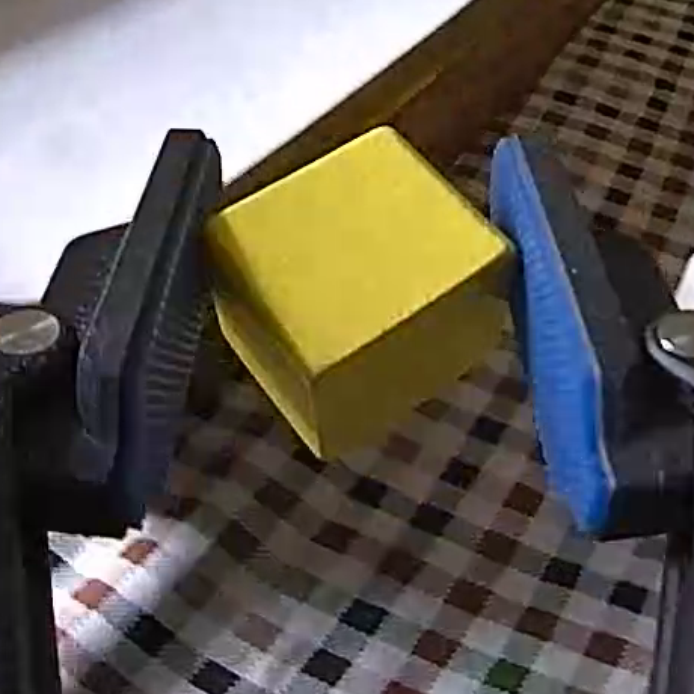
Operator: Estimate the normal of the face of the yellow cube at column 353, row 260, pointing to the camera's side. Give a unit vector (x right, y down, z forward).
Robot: (-0.05, -0.41, -0.91)
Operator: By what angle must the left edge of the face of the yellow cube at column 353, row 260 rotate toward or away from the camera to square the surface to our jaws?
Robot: Turn it 3 degrees toward the camera.
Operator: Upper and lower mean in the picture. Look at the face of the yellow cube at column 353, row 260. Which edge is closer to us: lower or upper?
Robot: Lower.
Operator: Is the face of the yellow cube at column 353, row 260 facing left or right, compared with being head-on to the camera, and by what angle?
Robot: 3 degrees left.
